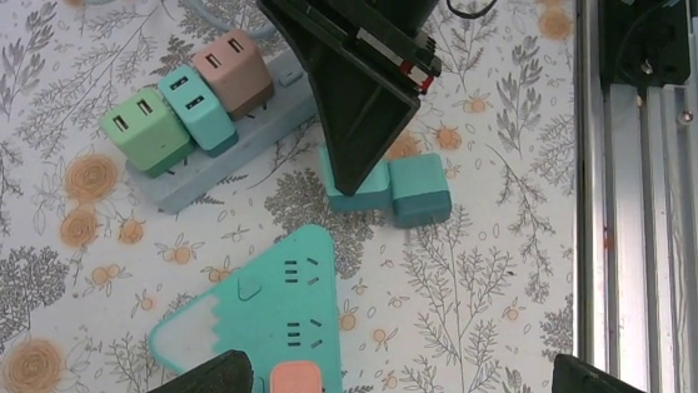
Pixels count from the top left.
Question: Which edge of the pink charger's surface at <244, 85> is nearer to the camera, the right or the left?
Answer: the left edge

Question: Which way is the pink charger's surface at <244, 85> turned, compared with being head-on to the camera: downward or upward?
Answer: downward

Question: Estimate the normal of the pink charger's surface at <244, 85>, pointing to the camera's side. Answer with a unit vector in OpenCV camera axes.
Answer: x=0.65, y=0.65, z=-0.40

